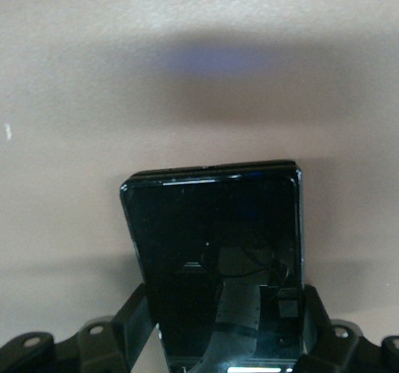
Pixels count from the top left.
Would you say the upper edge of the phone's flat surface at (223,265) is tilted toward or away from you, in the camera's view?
Toward.
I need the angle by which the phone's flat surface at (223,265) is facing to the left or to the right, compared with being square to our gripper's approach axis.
4° left.
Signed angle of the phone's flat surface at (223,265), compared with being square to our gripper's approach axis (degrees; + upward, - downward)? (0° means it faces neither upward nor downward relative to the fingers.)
-12
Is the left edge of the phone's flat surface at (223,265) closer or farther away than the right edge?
Farther away.
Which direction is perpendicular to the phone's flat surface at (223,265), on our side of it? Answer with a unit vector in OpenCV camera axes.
x=-0.21, y=0.31, z=-0.93
